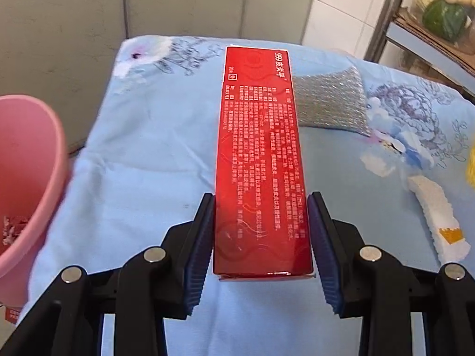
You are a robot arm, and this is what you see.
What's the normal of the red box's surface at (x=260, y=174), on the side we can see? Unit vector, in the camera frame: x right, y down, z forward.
(0.03, -0.42, -0.91)
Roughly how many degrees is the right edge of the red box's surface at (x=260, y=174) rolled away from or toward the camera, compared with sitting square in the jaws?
Away from the camera by 5 degrees
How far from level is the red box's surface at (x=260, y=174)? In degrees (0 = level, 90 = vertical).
11 degrees
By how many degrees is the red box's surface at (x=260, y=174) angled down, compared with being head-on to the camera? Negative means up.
-26
